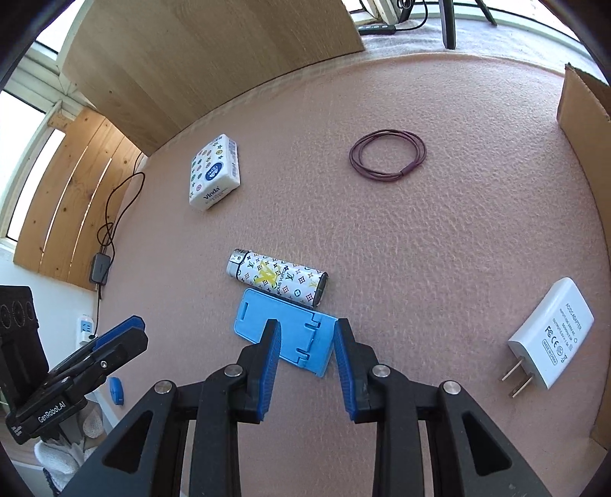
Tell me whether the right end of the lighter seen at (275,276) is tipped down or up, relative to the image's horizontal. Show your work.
Ends: right (322,293); left (229,259)
Result: down
